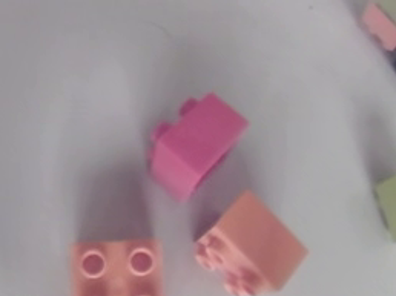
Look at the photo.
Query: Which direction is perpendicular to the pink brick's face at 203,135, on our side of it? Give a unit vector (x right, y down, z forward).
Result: [0.21, -0.44, -0.87]
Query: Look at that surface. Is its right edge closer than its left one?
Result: nope
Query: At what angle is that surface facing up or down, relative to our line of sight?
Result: up by 29 degrees
